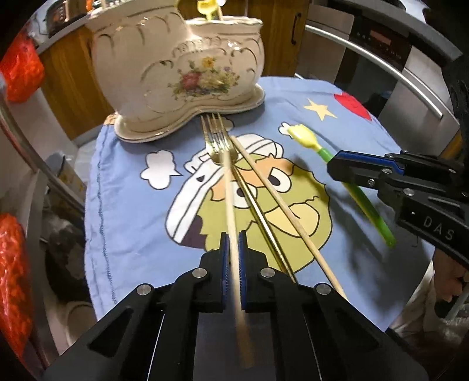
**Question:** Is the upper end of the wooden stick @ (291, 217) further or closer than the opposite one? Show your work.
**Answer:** Ends: upper (230, 135); lower (346, 301)
Axis, lower to upper (right, down, forward): (-0.48, -0.76, 0.44)
Result: further

